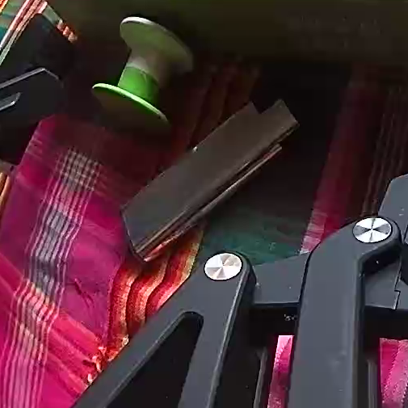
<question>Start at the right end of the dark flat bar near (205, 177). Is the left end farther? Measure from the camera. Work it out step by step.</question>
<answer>Ends: left (127, 249); right (287, 106)
Axis, right to left (right, down, forward): x=-0.72, y=0.62, z=0.30
Result: yes</answer>
